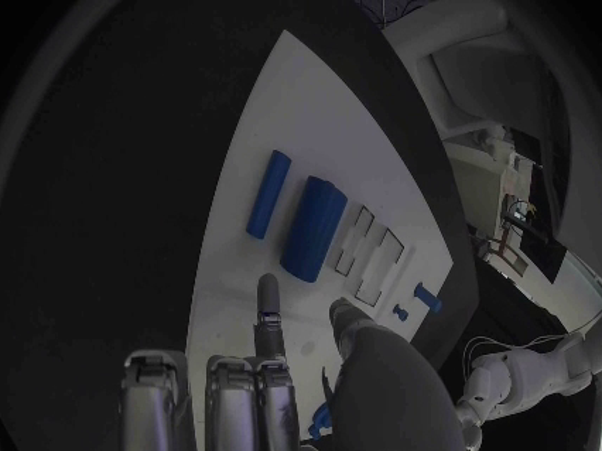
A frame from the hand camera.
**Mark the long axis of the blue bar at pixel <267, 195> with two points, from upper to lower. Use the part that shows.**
<283, 154> and <253, 236>

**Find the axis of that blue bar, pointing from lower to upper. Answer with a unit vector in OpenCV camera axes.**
x=0.42, y=-0.91, z=0.01

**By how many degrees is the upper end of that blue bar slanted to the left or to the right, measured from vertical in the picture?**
right by 20°

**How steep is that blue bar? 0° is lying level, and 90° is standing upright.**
1°

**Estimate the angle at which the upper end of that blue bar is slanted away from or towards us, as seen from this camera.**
away by 3°

